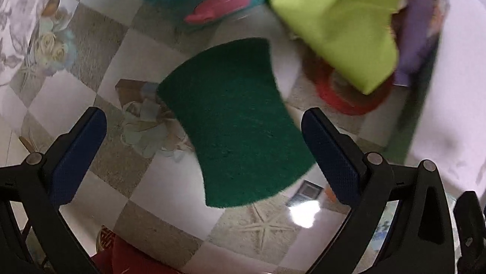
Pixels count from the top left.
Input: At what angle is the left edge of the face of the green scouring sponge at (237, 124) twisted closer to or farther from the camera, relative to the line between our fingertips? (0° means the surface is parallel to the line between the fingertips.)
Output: 9 degrees farther
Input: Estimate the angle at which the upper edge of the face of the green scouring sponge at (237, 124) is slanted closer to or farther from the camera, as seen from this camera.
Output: 7 degrees closer
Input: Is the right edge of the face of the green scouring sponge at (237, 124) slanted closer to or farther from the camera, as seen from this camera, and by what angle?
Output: 0 degrees
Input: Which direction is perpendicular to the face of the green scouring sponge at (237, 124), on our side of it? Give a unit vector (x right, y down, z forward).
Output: (0.03, 0.17, -0.98)
